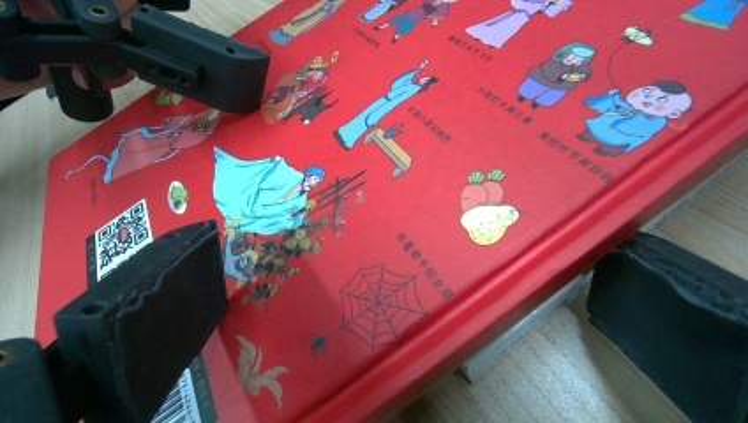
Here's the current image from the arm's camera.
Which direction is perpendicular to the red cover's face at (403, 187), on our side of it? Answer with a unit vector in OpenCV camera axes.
[-0.32, -0.50, -0.80]
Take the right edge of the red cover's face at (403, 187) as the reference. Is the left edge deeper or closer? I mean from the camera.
deeper
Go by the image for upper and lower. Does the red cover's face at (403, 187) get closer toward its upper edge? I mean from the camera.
no
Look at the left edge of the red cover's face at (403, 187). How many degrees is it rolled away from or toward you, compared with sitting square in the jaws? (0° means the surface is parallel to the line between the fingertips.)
away by 20°
